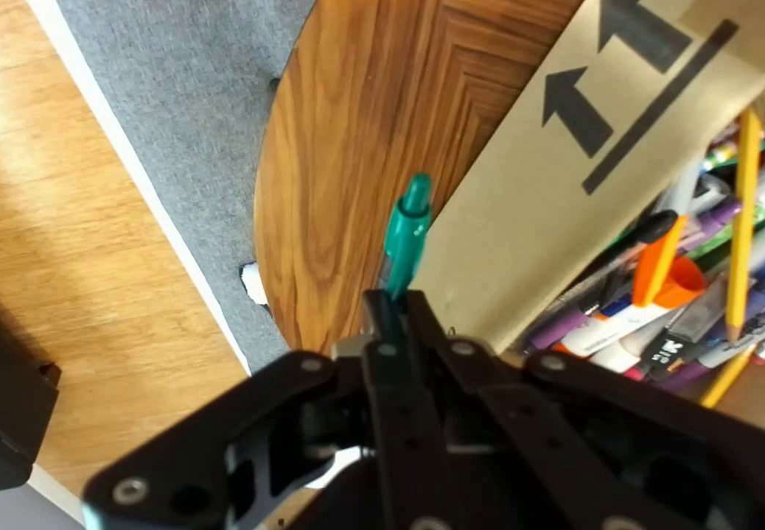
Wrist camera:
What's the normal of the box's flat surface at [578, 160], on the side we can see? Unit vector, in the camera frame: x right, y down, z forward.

[-0.86, -0.27, -0.42]

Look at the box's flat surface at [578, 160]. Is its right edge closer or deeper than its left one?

Closer.

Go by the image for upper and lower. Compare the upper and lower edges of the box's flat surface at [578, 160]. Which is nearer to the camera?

The lower edge.

